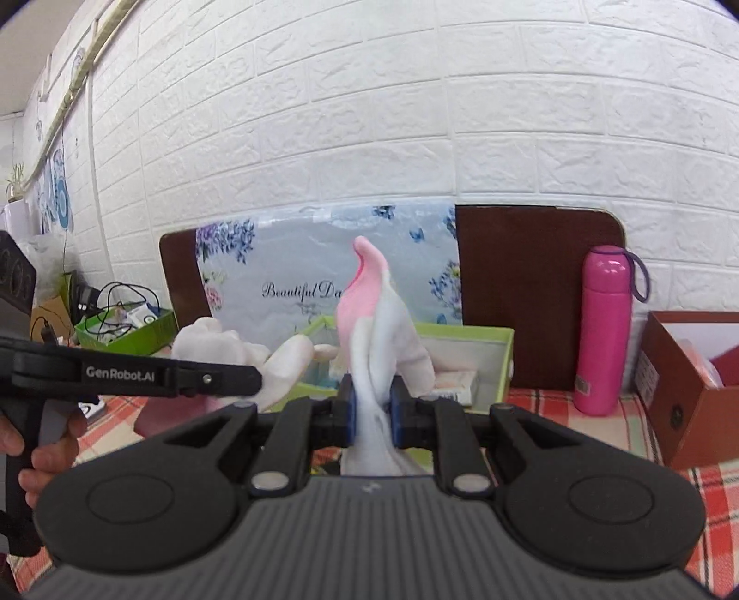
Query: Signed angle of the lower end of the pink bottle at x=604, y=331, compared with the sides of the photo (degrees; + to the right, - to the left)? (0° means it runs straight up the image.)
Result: -3
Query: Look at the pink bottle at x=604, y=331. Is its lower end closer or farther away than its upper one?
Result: Farther away
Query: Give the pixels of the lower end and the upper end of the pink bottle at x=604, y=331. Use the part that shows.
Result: x=594, y=416 and x=604, y=245
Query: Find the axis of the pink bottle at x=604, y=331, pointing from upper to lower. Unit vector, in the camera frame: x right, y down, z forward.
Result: [0.15, 0.96, 0.21]
